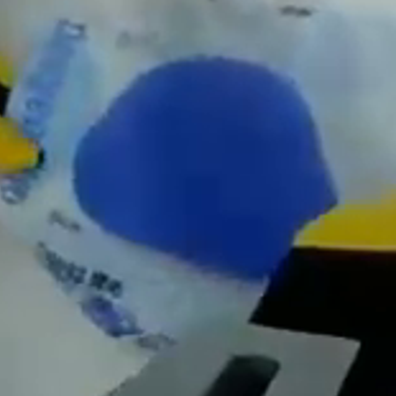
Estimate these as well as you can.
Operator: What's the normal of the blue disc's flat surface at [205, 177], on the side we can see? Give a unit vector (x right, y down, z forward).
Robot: x=-0.60, y=-0.23, z=-0.76
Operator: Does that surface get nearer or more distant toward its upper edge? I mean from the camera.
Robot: more distant
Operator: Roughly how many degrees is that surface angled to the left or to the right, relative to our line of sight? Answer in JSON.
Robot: {"direction": "left", "degrees": 38}
